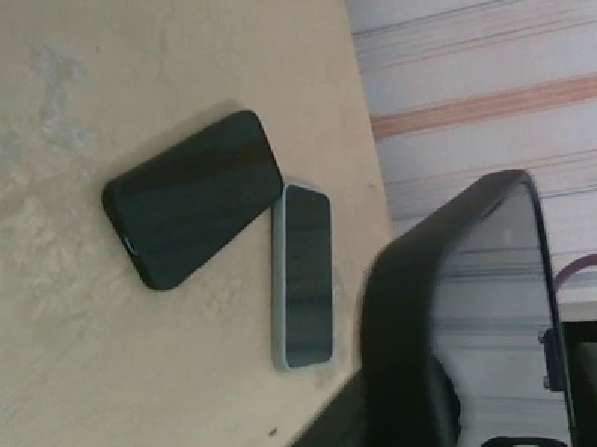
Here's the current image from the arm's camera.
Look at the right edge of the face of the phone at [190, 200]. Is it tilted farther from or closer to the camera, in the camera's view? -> farther from the camera
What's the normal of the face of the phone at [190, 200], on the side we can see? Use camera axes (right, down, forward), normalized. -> (0.82, -0.11, -0.56)
